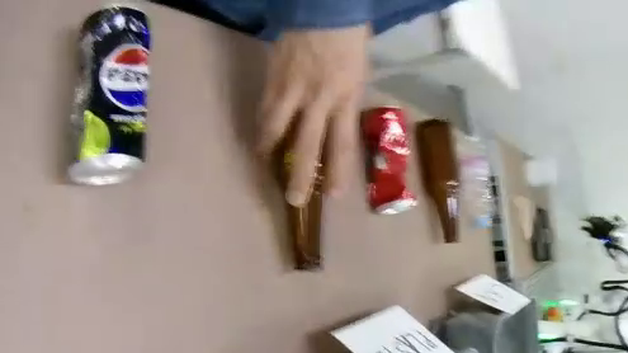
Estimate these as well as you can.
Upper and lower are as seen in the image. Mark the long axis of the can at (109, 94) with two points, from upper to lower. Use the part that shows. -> (120, 5) and (107, 184)
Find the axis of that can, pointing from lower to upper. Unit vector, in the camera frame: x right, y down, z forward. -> [-0.09, -0.97, 0.23]
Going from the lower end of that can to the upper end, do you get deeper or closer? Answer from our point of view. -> Deeper
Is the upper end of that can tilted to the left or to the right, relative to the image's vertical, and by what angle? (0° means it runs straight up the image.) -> To the right by 4 degrees
